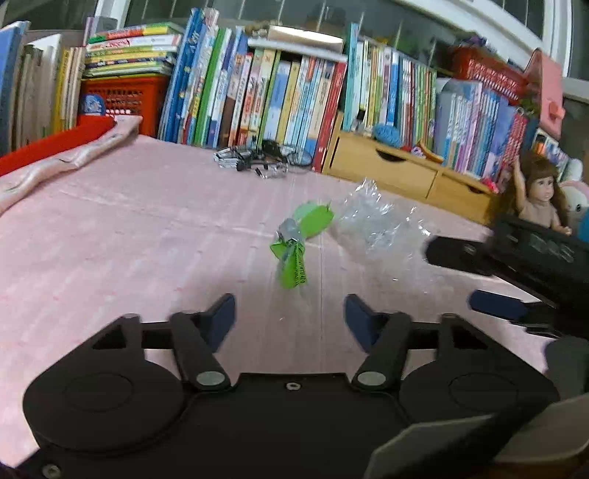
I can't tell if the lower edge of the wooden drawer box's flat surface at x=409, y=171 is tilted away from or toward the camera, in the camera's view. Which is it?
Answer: Away from the camera
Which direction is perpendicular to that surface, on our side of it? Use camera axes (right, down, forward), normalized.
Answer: (-0.01, 0.39, -0.92)
